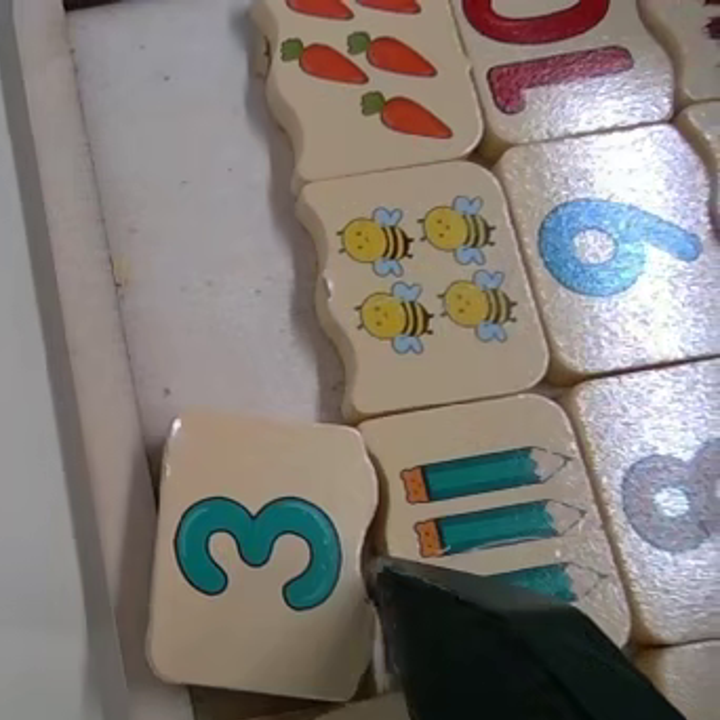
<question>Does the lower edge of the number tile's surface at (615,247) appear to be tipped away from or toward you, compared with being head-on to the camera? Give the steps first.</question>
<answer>Normal (right, down, forward): [0.28, -0.37, -0.89]
Result: toward</answer>
